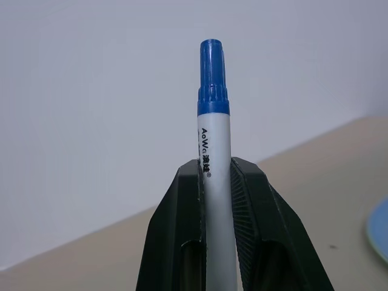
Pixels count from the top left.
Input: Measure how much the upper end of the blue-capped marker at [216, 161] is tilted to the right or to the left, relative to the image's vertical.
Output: 3° left.
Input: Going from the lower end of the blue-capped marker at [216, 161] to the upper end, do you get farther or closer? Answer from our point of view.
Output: Farther.
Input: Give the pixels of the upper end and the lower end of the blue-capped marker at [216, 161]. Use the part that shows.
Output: [209, 39] and [222, 290]
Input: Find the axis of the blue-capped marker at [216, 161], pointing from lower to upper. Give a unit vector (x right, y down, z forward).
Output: [-0.03, -0.98, 0.18]
